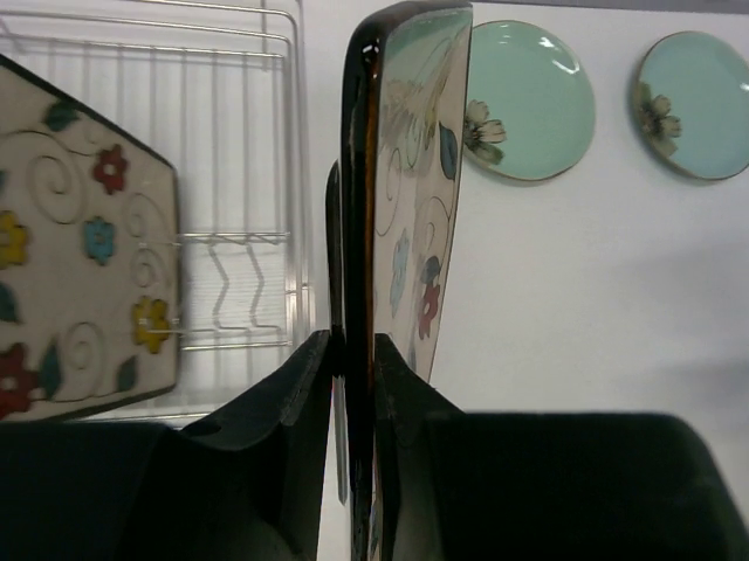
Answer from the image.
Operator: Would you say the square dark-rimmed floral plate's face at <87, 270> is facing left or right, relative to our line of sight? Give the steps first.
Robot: Normal (right, down, forward): (0.99, -0.09, -0.09)
Result: right
